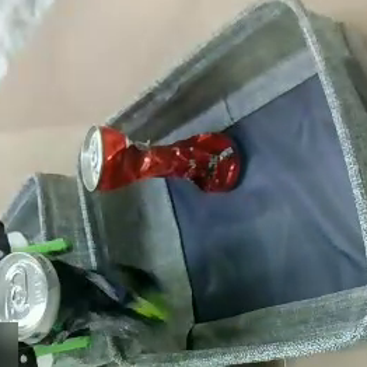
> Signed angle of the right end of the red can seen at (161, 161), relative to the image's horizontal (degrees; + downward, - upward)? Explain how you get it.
Ends: right (241, 163); left (80, 162)
Result: 0
